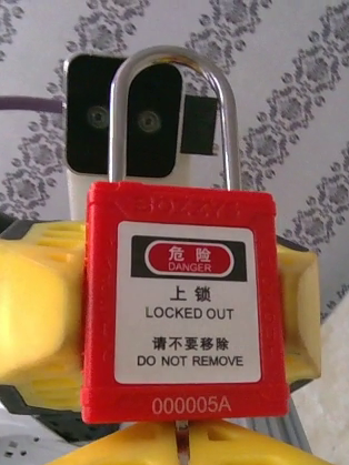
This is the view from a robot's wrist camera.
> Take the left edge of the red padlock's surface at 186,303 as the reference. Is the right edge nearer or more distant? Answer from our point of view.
more distant
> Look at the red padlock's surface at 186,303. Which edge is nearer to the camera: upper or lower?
the lower edge
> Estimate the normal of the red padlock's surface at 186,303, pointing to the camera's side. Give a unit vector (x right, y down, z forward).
(0.16, -0.31, -0.94)
